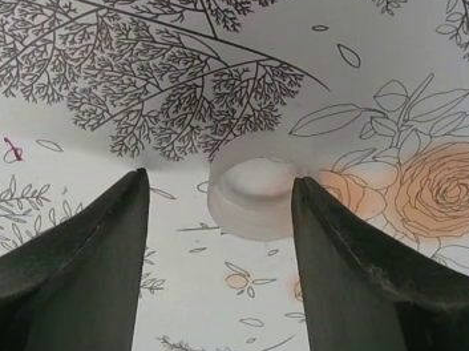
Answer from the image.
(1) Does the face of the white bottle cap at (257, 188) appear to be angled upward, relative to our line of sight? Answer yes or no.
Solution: no
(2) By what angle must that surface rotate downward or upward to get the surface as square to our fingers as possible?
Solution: turn it 17 degrees downward
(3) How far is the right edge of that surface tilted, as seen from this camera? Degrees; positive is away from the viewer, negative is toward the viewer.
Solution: 3
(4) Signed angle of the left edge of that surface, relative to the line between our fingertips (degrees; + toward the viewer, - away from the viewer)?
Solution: 0
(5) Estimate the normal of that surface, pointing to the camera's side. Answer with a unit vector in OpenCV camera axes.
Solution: [0.00, 0.63, -0.78]
